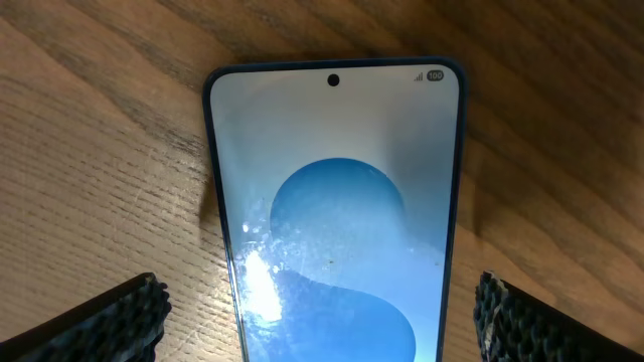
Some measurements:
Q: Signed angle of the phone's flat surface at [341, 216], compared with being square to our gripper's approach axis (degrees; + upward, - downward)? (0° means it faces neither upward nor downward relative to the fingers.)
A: 9
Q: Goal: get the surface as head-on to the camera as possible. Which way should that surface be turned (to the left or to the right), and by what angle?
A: turn it left by 4 deg
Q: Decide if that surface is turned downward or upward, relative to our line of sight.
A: down
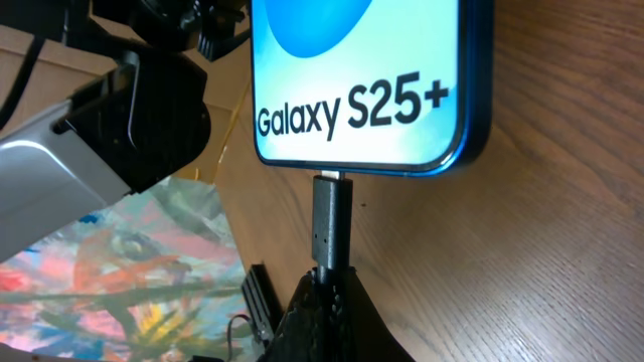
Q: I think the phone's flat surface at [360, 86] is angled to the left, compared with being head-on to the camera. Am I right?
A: yep
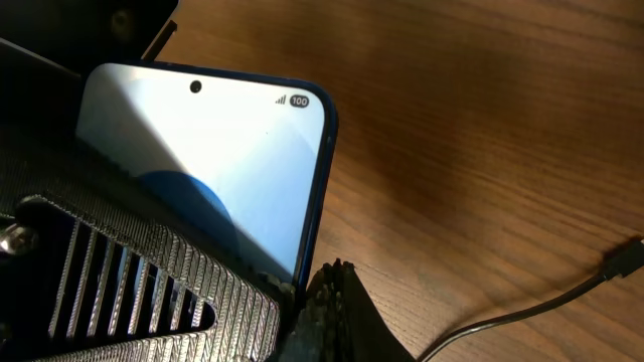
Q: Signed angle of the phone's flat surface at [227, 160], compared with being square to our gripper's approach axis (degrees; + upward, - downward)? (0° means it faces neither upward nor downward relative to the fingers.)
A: 27
